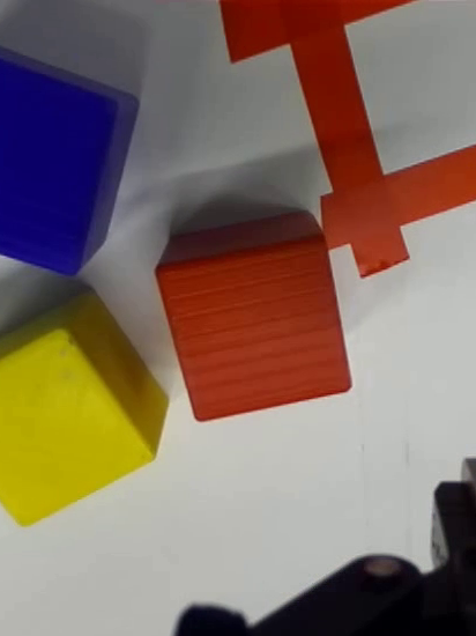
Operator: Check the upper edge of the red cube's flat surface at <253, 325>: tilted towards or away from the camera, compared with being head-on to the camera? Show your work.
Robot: Normal (right, down, forward): x=-0.01, y=0.29, z=-0.96
Result: Towards the camera
